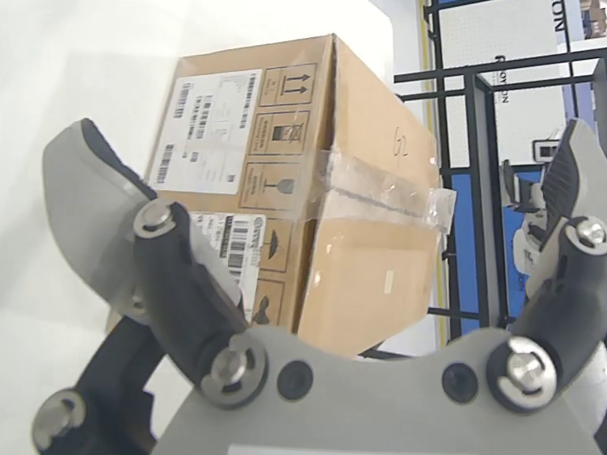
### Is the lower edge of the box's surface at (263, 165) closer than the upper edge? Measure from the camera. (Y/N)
Y

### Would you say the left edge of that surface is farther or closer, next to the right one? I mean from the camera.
Farther.

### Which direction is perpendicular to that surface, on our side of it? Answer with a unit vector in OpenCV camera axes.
[-0.52, -0.08, -0.85]

